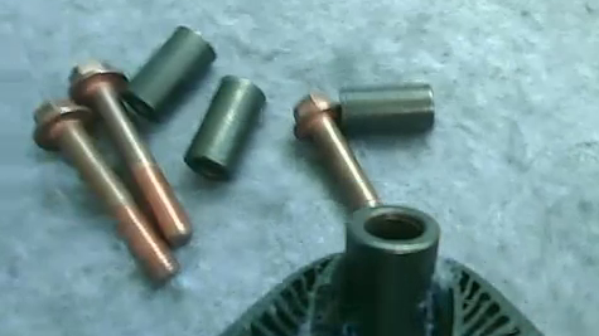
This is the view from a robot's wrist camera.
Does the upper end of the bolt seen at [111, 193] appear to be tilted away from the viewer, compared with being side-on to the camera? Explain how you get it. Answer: Ends: upper [45, 102]; lower [171, 277]
Axis, lower to upper (right, down, forward): [-0.59, -0.73, 0.34]
Result: yes
